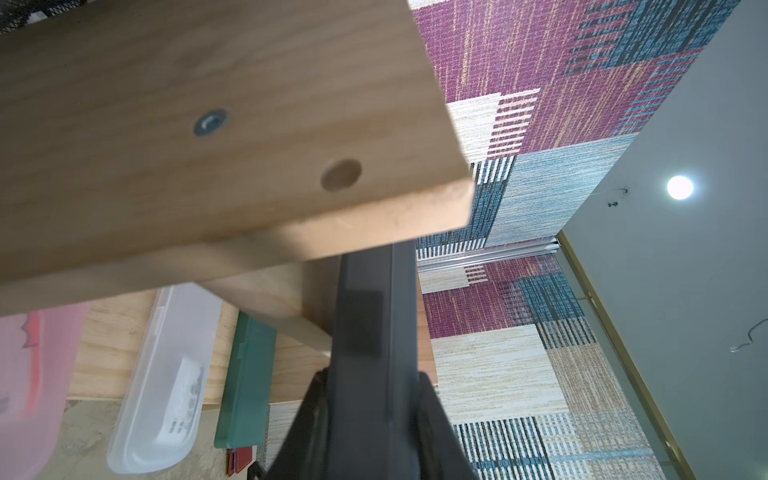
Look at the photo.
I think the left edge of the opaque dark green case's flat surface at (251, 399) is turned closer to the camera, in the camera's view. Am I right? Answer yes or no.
yes
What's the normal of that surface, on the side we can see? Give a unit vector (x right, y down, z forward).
(0.96, -0.20, -0.17)
